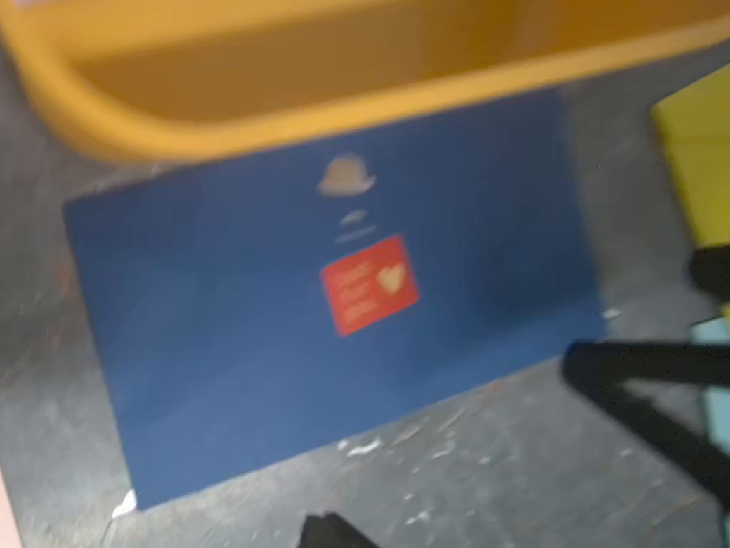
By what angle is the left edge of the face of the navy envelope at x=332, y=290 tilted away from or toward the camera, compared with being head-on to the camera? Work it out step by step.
Normal (right, down, forward): (0.65, 0.01, -0.76)
Result: 37 degrees toward

